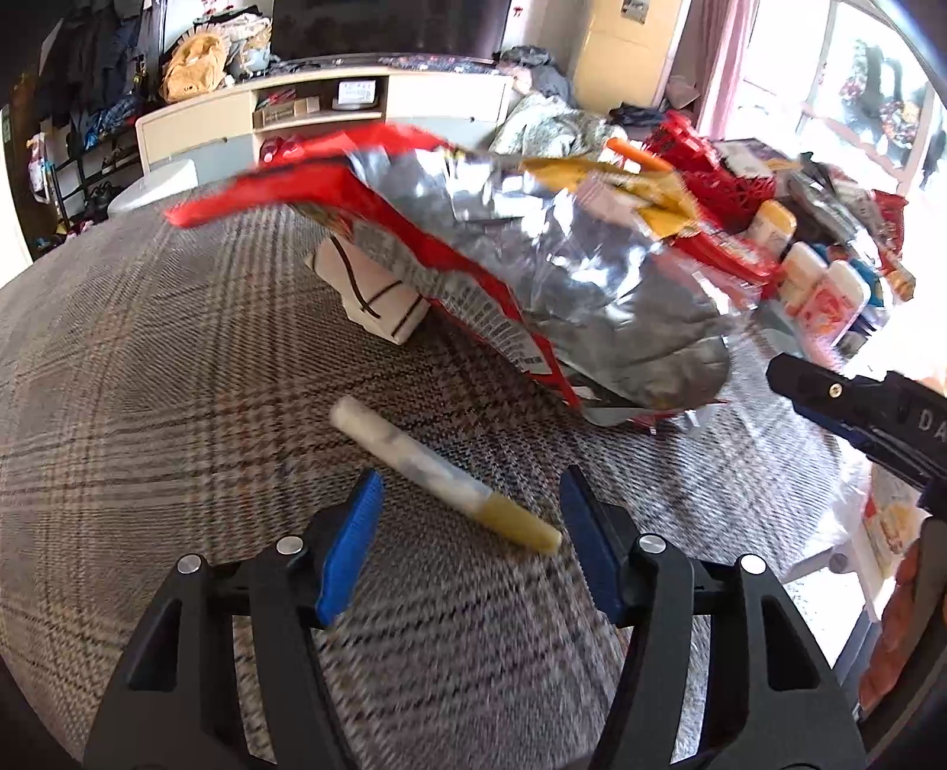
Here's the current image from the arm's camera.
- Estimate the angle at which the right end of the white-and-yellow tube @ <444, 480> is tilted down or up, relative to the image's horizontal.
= Down by 33 degrees.
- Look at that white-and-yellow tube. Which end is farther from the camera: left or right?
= Left.
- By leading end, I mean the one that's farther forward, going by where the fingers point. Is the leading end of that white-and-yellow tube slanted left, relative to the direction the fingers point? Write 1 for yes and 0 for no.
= 1
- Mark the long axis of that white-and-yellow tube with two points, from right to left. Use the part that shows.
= <559, 549> and <334, 403>
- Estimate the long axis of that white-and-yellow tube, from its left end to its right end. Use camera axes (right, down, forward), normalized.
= x=0.84, y=0.49, z=-0.21
